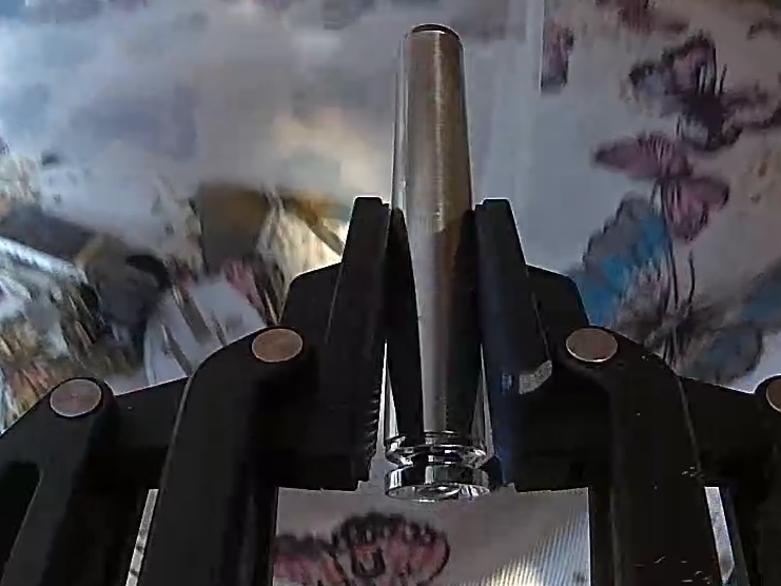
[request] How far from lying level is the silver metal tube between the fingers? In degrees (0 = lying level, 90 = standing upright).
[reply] 7°
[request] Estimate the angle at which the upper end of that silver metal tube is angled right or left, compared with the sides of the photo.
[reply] 1° left
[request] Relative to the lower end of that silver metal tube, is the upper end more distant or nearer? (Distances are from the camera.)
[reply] more distant
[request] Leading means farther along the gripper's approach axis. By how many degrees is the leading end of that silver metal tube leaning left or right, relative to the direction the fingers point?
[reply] 0°
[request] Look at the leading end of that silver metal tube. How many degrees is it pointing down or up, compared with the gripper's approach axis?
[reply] 26° up
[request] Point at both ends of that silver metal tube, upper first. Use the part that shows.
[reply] <434, 26> and <438, 500>
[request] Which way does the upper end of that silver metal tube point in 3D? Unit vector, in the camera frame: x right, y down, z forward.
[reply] (0.04, -0.88, 0.48)
